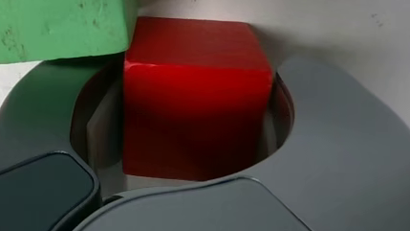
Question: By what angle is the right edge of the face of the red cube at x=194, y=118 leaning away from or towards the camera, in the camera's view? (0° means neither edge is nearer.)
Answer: 1° away.

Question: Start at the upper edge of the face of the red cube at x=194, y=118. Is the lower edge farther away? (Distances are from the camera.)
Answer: Yes.

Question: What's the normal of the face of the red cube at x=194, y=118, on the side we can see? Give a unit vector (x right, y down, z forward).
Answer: [0.04, 0.52, -0.85]

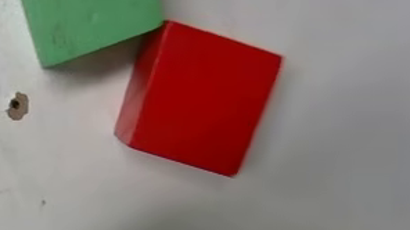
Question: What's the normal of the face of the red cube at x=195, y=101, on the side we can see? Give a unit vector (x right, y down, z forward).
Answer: [0.32, 0.09, -0.94]

